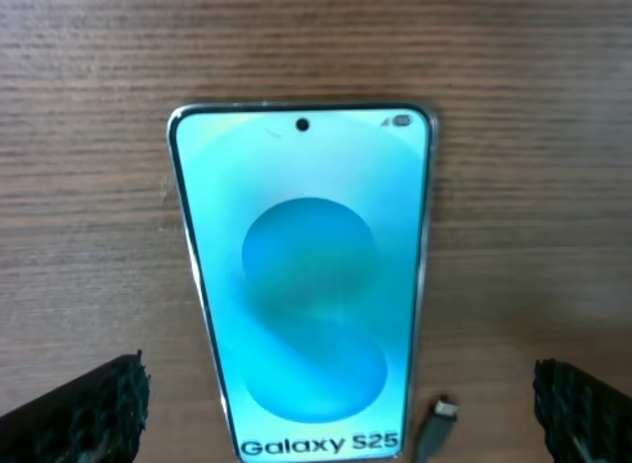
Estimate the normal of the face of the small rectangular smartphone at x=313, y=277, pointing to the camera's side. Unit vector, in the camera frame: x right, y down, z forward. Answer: (0.01, 0.45, -0.89)
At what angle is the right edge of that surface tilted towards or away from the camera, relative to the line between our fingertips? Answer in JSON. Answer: {"direction": "away", "degrees": 5}
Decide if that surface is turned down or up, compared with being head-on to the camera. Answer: down
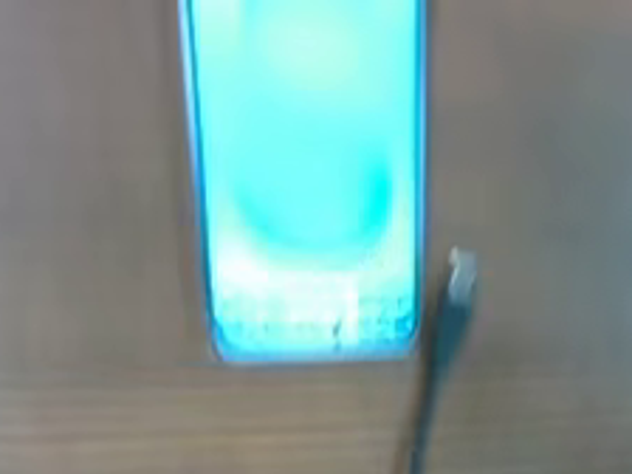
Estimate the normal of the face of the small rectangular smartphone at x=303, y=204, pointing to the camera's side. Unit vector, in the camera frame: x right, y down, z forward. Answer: (0.18, 0.11, -0.98)
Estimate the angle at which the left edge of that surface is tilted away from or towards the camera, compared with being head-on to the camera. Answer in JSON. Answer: {"direction": "towards", "degrees": 10}
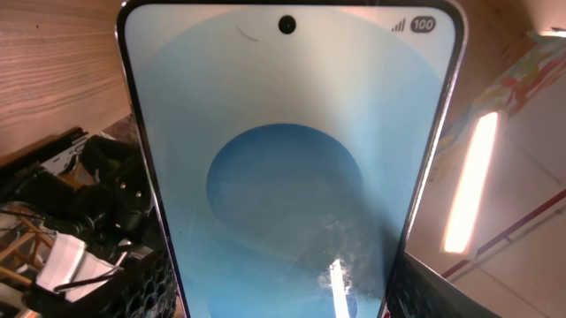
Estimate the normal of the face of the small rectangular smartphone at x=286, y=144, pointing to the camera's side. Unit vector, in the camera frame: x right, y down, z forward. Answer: (-0.04, 0.42, -0.91)
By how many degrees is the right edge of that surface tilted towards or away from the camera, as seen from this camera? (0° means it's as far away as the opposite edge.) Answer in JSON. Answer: {"direction": "towards", "degrees": 1}
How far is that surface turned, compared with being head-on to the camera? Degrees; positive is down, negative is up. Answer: 22
